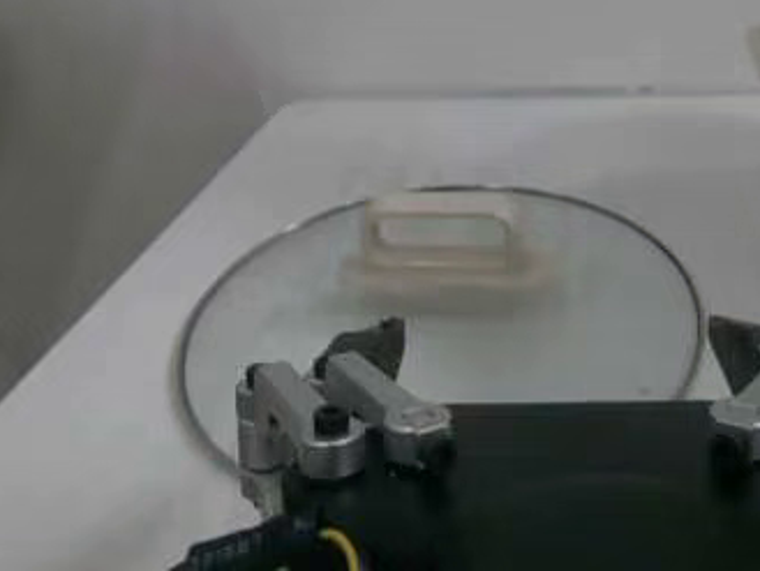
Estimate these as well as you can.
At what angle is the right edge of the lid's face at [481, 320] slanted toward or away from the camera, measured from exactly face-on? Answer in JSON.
{"direction": "toward", "degrees": 6}

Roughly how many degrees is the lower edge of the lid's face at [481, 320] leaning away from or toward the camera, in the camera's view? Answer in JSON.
{"direction": "toward", "degrees": 53}

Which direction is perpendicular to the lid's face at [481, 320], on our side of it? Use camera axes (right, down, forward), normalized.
(-0.12, -0.82, -0.56)

